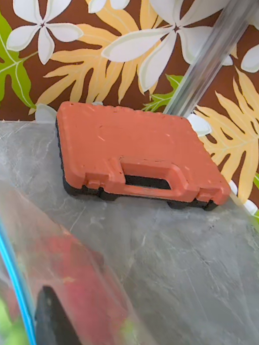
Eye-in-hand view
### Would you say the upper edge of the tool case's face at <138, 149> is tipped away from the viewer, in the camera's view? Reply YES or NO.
YES

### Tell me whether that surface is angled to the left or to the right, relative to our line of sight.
Right.

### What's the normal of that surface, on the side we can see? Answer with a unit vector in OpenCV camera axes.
(0.38, -0.66, -0.65)

